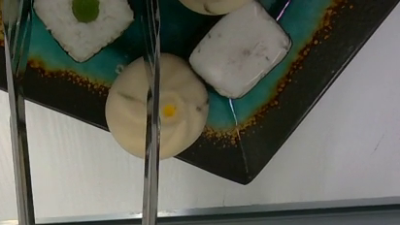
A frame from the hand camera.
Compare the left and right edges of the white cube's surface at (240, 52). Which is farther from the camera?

the right edge

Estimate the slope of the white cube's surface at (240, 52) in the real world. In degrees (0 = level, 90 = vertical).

1 degree

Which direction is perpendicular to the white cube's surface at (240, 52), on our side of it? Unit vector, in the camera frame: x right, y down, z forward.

(0.14, 0.37, -0.92)

